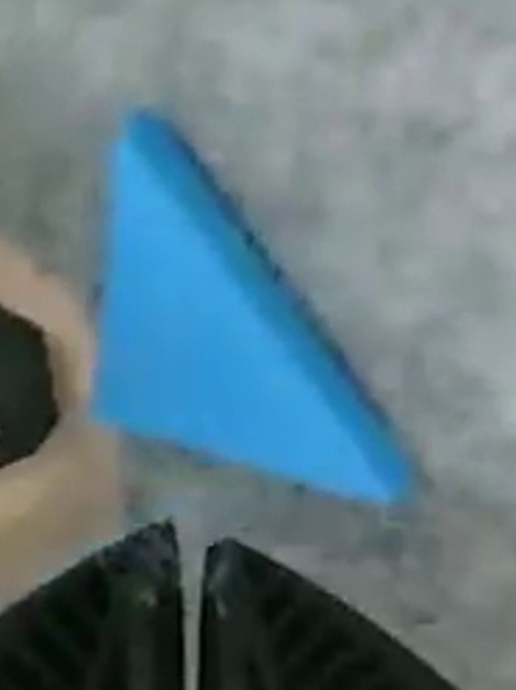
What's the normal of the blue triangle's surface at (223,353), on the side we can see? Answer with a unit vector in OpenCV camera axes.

(-0.35, 0.49, -0.80)

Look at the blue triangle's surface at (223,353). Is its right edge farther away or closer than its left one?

closer

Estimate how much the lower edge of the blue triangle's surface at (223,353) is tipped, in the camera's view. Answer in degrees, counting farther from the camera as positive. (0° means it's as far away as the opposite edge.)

32

